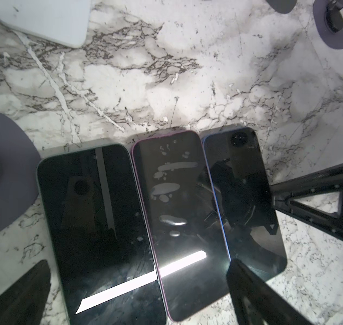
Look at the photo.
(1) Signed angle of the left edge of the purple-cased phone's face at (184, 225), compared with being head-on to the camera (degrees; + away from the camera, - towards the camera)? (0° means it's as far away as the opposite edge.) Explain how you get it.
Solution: Normal (right, down, forward): (0.48, -0.13, -0.87)
Result: -32
